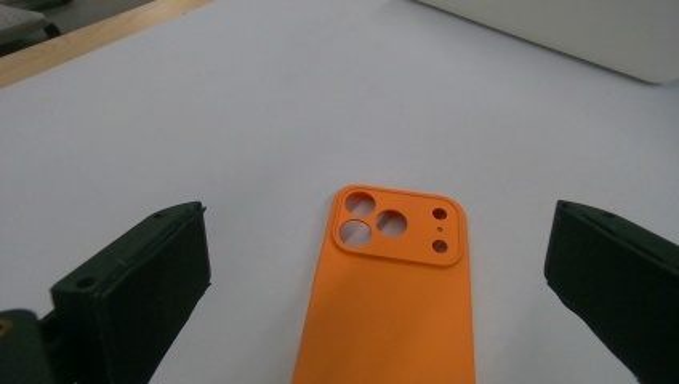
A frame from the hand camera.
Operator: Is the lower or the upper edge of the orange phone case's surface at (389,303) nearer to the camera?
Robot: The lower edge
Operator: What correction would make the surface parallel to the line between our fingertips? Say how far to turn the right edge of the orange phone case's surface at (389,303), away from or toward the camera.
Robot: 0 deg
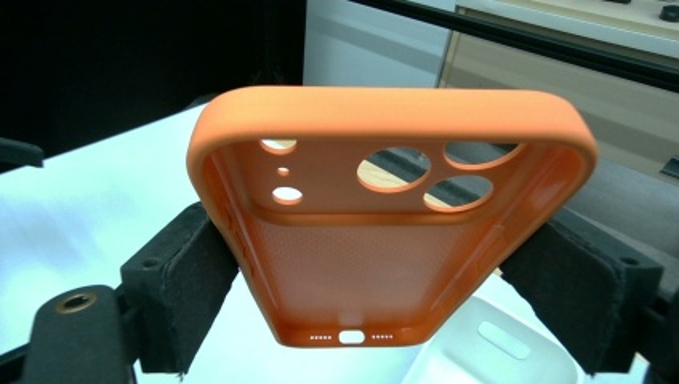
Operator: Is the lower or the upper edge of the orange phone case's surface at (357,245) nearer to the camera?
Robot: The upper edge
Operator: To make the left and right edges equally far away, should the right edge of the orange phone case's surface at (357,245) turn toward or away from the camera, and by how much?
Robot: Turn it 4 deg toward the camera
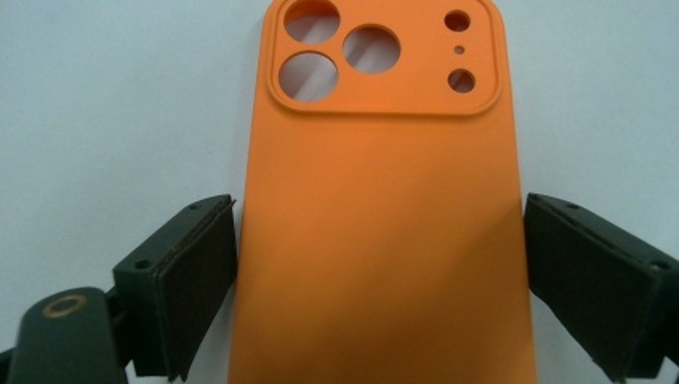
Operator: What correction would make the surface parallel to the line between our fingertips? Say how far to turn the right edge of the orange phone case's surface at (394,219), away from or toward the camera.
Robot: Turn it 2 deg away from the camera
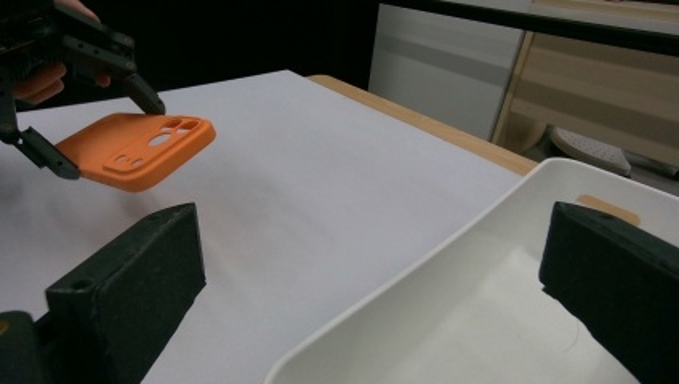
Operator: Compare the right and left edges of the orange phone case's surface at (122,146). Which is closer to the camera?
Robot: The right edge
